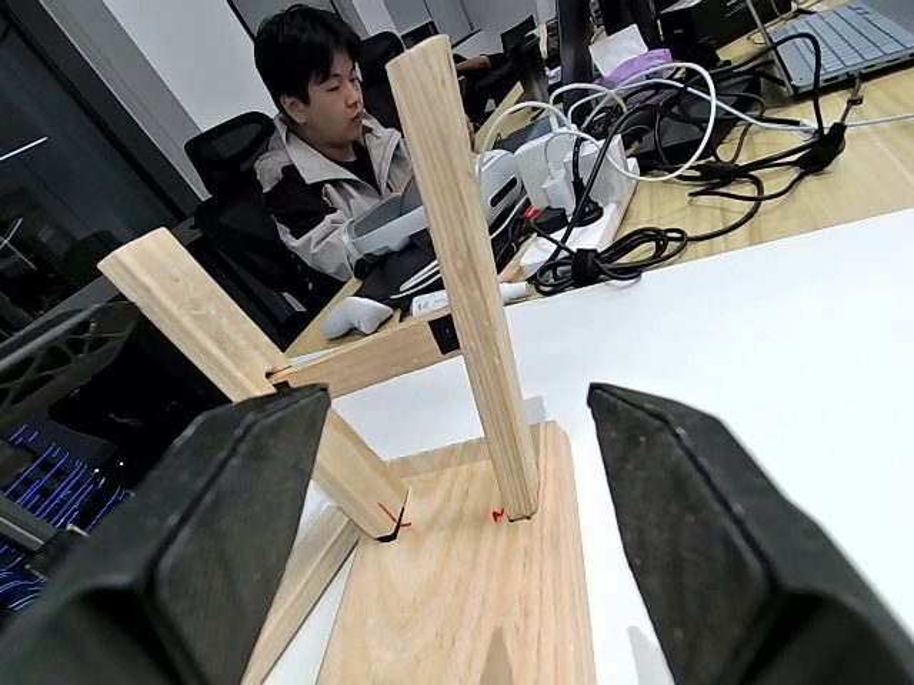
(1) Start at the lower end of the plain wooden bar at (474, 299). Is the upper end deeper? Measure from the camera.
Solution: No.
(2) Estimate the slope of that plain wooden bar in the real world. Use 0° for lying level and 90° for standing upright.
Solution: 76 degrees.
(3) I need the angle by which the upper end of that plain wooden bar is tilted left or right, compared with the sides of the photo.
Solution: Left by 13 degrees.
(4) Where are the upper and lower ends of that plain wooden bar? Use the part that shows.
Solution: (414, 43) and (524, 517)
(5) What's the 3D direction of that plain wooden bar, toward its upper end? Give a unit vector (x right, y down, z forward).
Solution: x=-0.23, y=-0.88, z=-0.42
